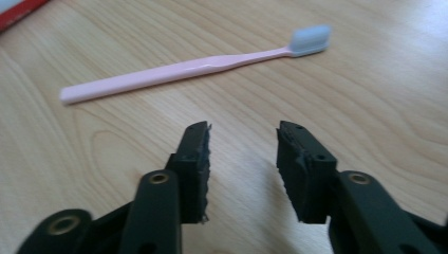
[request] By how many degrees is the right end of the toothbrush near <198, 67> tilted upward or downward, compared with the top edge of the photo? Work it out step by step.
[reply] Ends: right <331, 40>; left <59, 97>
Result: 12° upward
